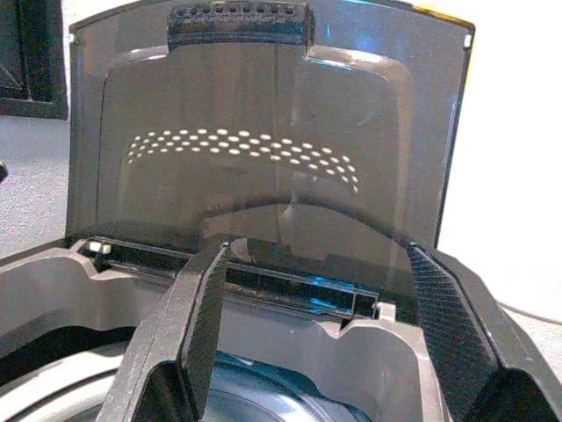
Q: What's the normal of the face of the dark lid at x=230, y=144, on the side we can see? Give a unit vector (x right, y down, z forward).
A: (-0.33, 0.19, -0.92)
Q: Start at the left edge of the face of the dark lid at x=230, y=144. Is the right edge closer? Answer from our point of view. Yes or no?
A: yes
